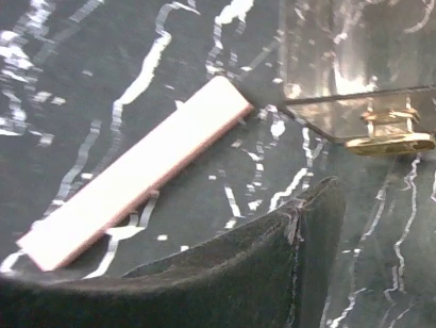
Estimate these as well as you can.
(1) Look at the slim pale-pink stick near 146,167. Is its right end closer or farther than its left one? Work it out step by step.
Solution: Ends: right 238,90; left 31,262
Axis, left to right (right, down, forward): (0.69, -0.65, -0.31)
Result: Closer
